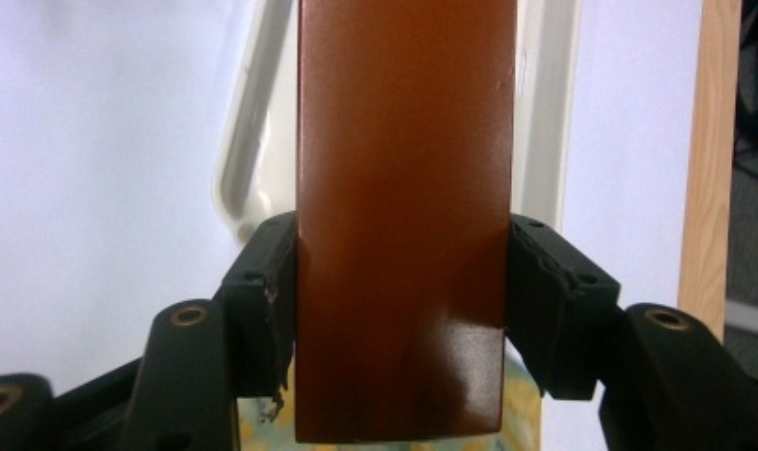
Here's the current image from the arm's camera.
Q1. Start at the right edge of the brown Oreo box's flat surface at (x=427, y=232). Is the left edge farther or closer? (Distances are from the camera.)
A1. Closer

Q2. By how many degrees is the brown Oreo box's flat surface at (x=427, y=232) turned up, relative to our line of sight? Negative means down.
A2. -1

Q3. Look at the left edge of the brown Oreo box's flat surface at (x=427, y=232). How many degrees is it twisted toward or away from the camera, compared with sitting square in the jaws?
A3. 4 degrees toward the camera

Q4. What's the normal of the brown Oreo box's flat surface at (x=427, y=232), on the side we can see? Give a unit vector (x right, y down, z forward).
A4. x=0.12, y=-0.01, z=-0.99

